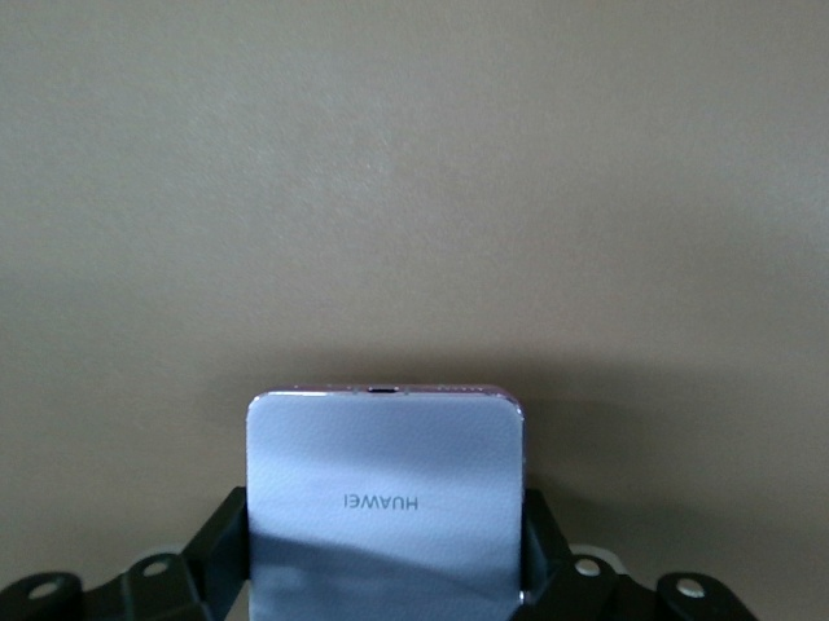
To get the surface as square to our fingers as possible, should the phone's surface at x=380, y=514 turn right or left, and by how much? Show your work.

Normal (right, down, forward): [-0.01, -0.04, -1.00]
Fingers: [0.01, -0.08, 1.00]
Result: 0 deg.

